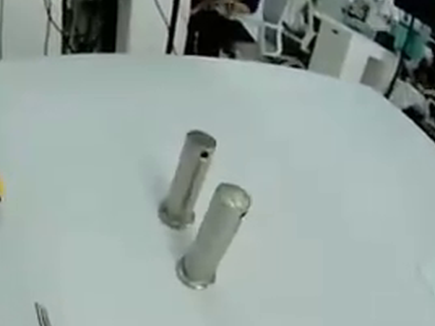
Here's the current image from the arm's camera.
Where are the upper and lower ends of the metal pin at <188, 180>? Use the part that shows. <203, 132> and <171, 227>
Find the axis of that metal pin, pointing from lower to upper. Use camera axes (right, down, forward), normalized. [0.32, -0.81, -0.49]
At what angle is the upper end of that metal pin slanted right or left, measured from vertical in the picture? 19 degrees right.
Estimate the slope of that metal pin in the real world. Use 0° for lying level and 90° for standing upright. 88 degrees.
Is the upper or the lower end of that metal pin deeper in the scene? The lower end.
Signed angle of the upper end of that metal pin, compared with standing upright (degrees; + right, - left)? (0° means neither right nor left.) 1
